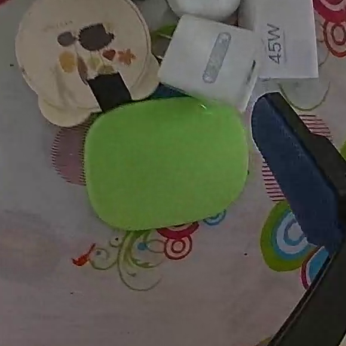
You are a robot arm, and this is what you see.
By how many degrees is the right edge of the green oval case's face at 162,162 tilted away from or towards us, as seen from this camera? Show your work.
Normal (right, down, forward): x=0.24, y=0.19, z=-0.95
Result: 13° away

